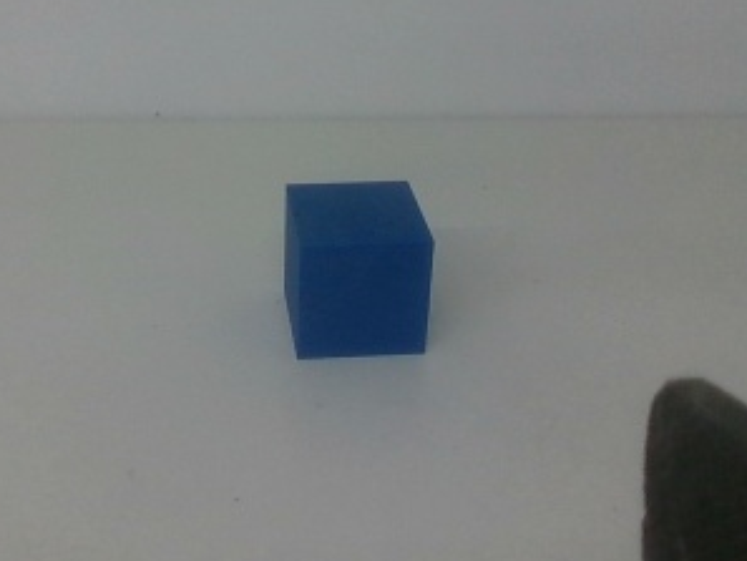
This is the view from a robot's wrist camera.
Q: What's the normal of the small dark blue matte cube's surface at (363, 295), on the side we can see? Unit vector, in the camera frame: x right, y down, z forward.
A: x=0.14, y=0.61, z=-0.78
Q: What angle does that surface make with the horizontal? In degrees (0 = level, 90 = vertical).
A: 83 deg
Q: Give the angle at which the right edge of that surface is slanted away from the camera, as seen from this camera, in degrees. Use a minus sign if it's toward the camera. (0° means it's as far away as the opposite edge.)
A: 10
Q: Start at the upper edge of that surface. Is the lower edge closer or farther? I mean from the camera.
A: farther
